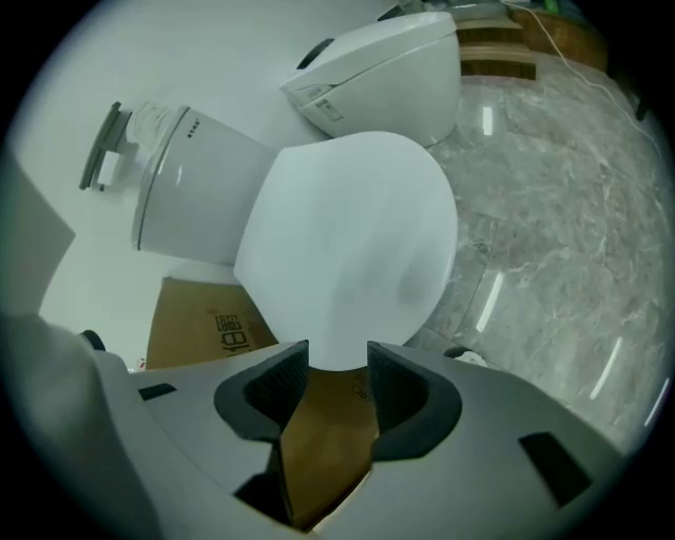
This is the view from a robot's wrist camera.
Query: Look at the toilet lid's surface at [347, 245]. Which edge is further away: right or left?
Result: Left.
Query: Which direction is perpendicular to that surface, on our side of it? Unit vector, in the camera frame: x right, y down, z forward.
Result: (-0.57, -0.11, -0.81)
